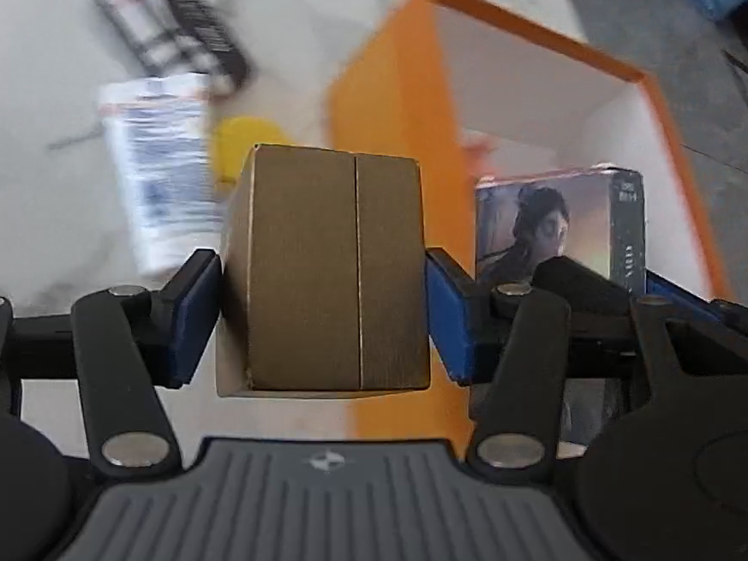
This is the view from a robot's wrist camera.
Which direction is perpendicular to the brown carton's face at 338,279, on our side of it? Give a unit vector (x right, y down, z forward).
(0.30, -0.20, -0.93)
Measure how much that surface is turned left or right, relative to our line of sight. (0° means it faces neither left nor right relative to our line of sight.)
right by 15°
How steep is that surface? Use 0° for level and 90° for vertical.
17°
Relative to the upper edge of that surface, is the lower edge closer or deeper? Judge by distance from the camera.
closer
